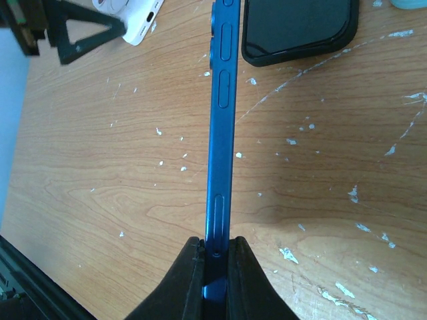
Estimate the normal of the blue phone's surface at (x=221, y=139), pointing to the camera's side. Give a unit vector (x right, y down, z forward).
[-0.01, 0.03, -1.00]

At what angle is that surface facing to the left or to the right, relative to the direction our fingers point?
to the right by 1°

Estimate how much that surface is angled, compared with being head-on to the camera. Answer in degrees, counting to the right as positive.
1

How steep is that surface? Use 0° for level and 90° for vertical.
39°

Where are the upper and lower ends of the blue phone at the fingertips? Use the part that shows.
(x=227, y=0) and (x=214, y=319)

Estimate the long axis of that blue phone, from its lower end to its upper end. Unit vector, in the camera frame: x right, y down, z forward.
[0.04, -1.00, -0.03]

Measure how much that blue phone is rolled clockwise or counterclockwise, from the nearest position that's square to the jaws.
clockwise by 3°

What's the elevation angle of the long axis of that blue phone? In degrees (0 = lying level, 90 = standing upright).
7°

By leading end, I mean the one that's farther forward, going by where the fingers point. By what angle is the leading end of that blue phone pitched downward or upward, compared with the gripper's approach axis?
upward by 64°

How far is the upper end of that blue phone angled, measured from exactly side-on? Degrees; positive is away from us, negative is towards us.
-2

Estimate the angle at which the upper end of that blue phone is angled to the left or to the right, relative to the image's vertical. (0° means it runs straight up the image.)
to the right by 2°

